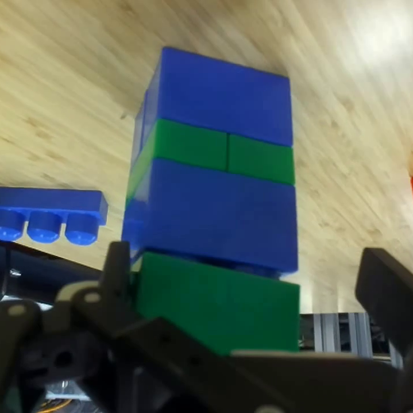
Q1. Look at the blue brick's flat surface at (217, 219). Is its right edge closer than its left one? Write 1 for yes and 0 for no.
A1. 0

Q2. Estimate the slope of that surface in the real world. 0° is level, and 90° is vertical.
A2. 90°

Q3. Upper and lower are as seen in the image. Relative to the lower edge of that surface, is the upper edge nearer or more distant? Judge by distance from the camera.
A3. more distant

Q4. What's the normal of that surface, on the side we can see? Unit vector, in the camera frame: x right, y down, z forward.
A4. x=0.32, y=-0.37, z=-0.87

